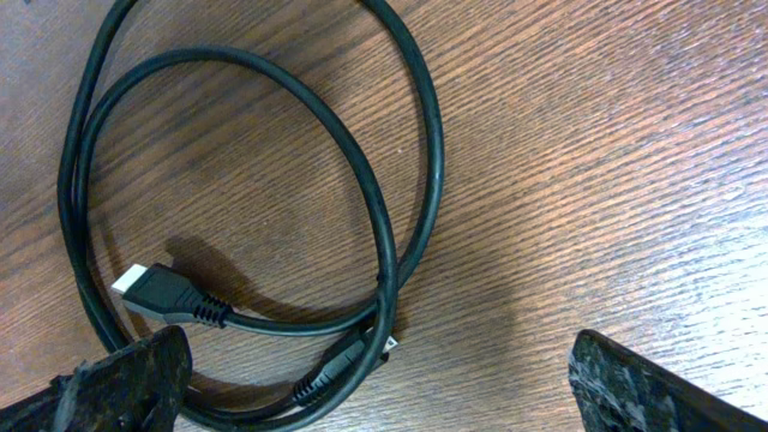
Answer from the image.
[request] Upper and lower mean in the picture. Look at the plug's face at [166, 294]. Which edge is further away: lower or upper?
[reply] upper
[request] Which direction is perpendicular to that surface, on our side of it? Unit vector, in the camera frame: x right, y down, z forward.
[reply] [-0.04, -0.59, -0.80]
